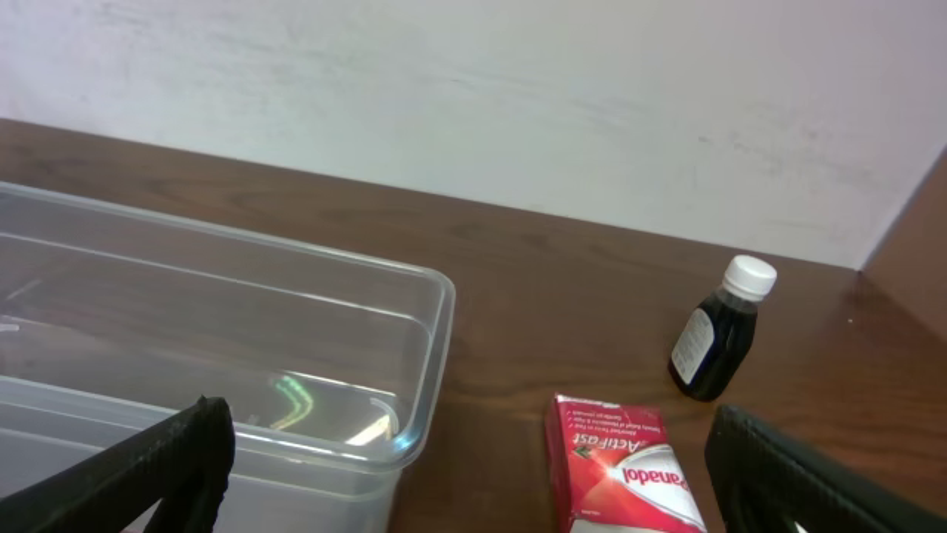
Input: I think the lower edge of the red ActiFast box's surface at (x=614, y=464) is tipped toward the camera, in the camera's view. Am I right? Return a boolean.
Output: true
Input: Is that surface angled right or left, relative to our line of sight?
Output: right
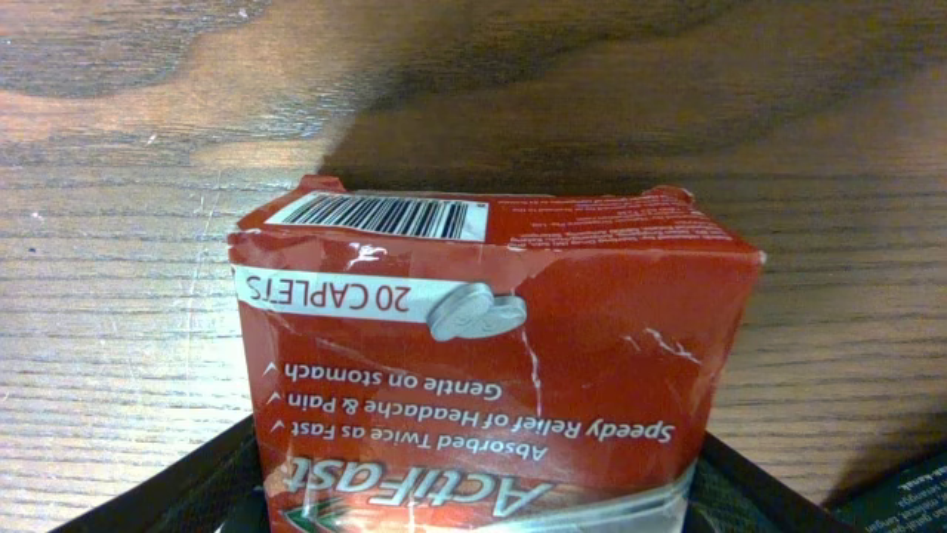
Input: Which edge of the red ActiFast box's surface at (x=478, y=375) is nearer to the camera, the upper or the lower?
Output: the upper edge
